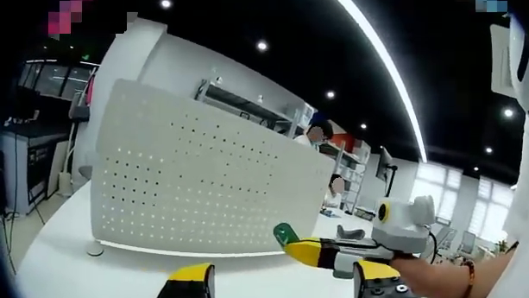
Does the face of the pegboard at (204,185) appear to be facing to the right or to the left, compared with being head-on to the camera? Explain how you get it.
Normal (right, down, forward): [0.52, 0.10, -0.85]
Result: Right.
